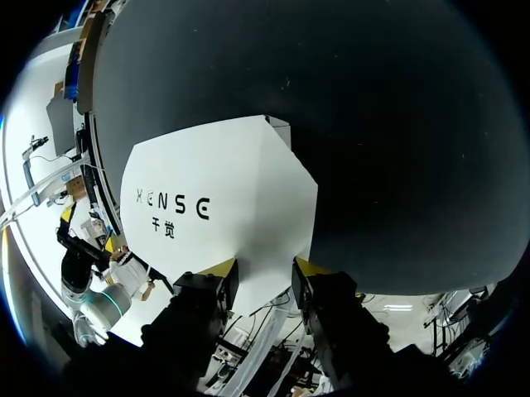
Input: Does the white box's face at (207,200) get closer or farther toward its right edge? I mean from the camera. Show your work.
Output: Normal (right, down, forward): [-0.37, 0.05, -0.93]
Result: closer
